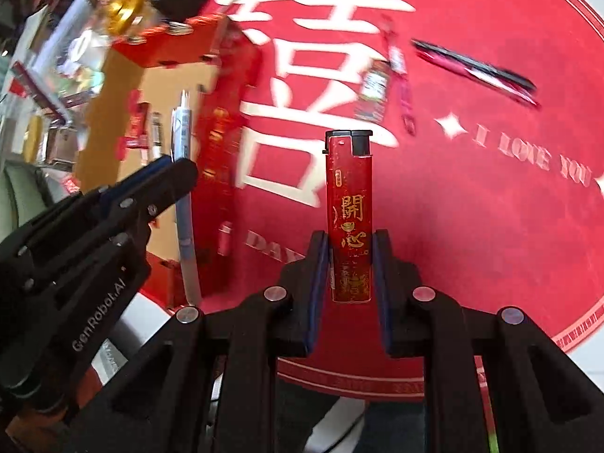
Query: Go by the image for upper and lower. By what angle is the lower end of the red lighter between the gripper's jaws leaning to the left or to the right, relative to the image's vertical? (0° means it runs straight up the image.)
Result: right by 1 deg
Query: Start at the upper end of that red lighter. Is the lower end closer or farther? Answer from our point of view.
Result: farther
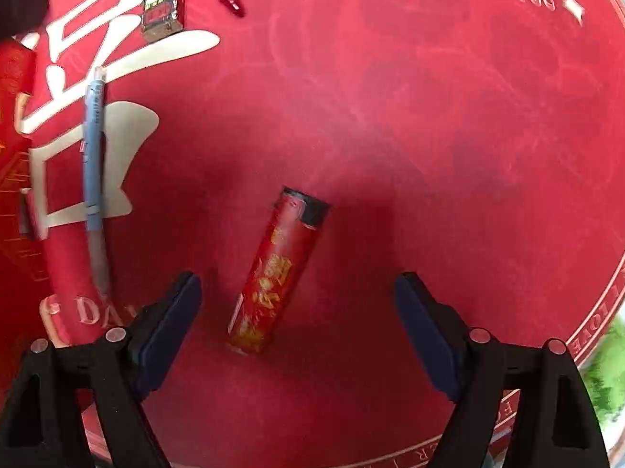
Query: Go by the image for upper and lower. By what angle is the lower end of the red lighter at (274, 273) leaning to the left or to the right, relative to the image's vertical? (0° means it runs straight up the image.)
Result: left by 24 deg
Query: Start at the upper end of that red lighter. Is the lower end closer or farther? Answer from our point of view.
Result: farther
